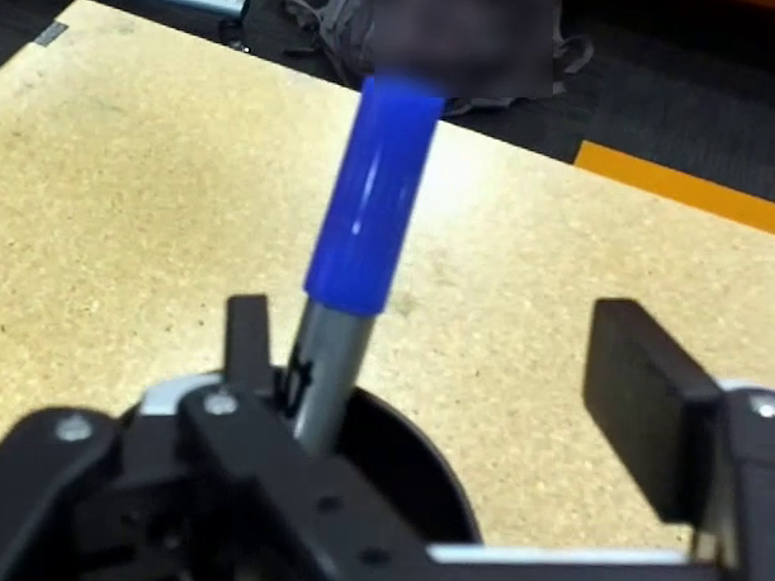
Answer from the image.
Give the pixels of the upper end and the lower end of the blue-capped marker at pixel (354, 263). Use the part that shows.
(406, 78) and (302, 448)
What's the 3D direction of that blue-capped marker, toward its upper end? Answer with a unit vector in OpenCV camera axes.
(0.27, -0.96, -0.11)
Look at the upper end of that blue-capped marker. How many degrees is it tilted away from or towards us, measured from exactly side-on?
Towards us by 5 deg.
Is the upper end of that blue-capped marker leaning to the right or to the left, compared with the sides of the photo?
To the right.
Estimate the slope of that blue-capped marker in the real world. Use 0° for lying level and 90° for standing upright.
46 deg.
